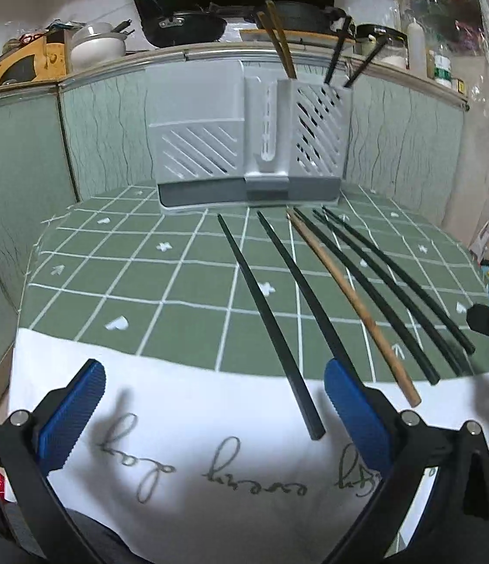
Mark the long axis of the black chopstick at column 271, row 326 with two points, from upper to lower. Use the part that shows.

column 217, row 214 and column 319, row 439

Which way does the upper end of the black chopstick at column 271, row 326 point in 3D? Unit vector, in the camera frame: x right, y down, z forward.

[-0.28, -0.62, 0.73]

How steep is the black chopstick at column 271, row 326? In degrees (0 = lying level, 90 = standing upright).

0 deg

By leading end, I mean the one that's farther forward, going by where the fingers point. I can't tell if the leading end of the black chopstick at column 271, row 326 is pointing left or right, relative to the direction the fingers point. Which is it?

left

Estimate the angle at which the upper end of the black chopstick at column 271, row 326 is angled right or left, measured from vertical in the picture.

left by 24 deg

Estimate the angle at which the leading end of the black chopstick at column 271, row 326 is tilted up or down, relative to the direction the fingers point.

up by 25 deg

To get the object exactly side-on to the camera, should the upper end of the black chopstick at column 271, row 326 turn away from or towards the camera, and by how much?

turn it towards the camera by 46 deg

